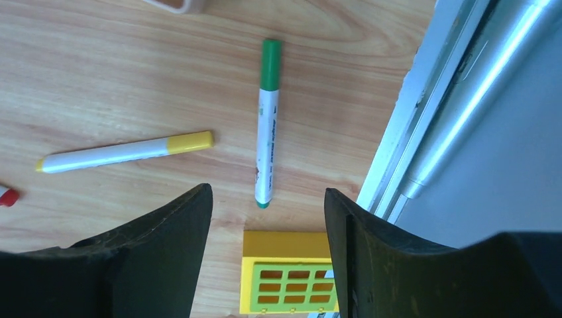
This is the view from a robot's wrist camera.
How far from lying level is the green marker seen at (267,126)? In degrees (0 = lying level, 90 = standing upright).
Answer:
2°
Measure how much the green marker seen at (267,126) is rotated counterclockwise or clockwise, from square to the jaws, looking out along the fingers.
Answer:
5° clockwise
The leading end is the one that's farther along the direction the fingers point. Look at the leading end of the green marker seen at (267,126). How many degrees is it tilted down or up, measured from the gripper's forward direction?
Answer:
63° up
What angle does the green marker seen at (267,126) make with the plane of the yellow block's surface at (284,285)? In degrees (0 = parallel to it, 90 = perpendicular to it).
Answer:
0°
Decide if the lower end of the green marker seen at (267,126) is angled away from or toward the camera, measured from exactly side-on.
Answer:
Away from the camera
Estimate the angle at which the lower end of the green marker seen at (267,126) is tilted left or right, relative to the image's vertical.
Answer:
3° left
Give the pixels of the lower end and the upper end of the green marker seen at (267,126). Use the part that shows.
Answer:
(262,208) and (272,39)
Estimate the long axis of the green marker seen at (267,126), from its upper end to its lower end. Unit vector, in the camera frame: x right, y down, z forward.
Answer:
(-0.08, 0.91, 0.40)
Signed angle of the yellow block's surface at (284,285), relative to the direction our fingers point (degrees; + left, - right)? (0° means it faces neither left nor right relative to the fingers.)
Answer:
-7
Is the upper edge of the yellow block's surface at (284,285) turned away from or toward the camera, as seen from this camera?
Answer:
Toward the camera
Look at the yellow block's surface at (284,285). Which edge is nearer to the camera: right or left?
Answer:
The left edge
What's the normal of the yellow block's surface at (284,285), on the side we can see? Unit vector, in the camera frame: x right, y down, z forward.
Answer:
(0.11, 0.41, -0.91)
